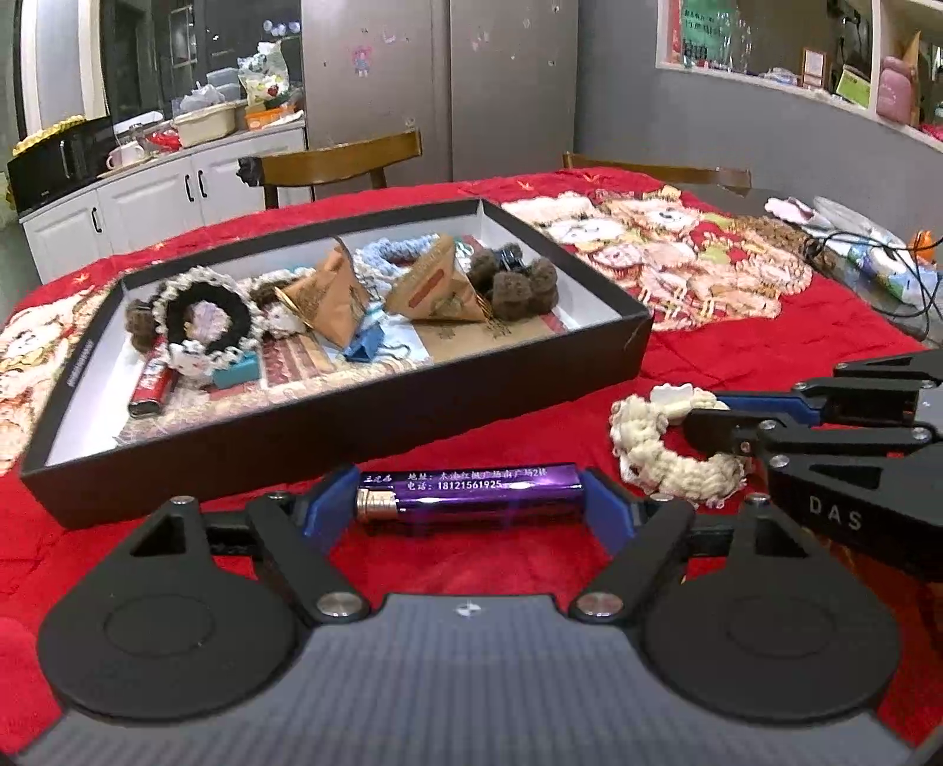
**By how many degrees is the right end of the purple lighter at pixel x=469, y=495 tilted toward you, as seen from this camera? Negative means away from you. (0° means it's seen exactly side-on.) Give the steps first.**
Ends: right x=582, y=485; left x=355, y=499
Axis, left to right (right, down, forward): (1.00, -0.05, 0.05)
Result: -2

